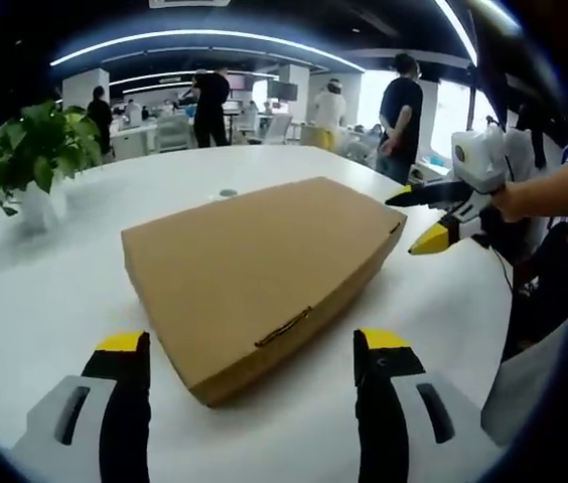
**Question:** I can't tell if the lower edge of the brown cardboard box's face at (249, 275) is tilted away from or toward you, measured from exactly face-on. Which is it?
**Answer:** toward

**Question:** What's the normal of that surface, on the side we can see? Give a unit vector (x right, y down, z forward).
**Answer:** x=0.14, y=-0.80, z=-0.58

